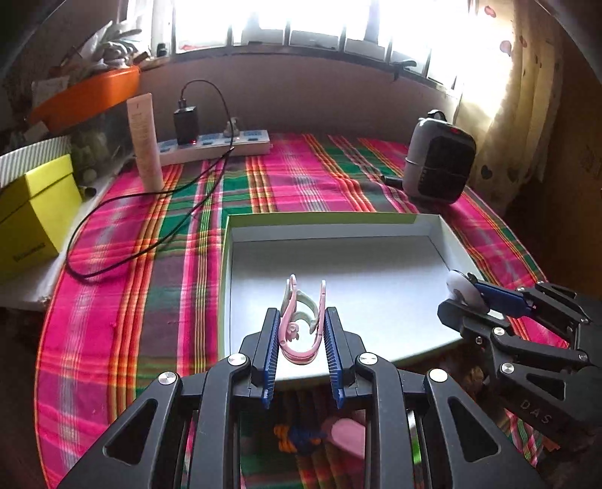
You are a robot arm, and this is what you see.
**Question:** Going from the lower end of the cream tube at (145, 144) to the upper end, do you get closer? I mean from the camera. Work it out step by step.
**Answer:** Ends: upper (139, 95); lower (155, 192)
Axis, lower to upper (right, down, forward): x=0.07, y=-0.77, z=-0.64
Result: Yep

